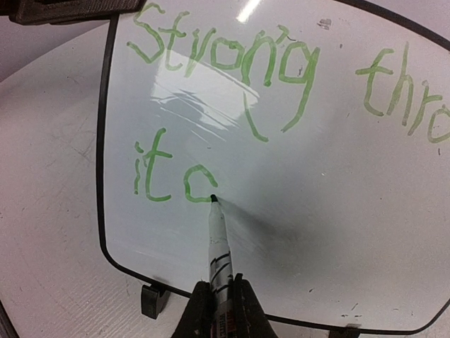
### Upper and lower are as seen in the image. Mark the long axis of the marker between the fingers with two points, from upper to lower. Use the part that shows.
[215, 194] and [225, 336]

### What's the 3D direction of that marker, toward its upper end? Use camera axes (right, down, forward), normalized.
x=-0.07, y=-0.44, z=0.90

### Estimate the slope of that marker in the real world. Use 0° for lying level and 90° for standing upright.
30 degrees

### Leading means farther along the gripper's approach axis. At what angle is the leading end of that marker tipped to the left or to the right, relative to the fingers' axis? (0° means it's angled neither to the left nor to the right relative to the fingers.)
3 degrees left

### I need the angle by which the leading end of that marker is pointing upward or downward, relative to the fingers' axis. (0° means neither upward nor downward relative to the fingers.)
0 degrees

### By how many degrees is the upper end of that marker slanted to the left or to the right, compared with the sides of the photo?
4 degrees left

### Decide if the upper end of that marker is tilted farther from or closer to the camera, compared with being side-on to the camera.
farther

